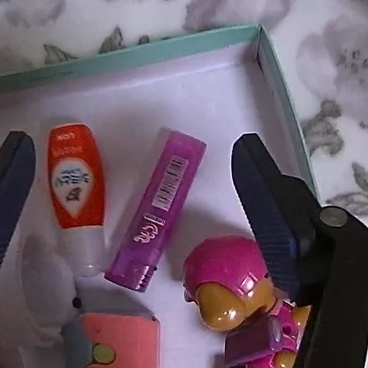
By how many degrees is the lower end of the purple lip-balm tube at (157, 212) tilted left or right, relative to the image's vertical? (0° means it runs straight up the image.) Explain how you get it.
Ends: lower (124, 288); upper (186, 134)
Result: 22° left
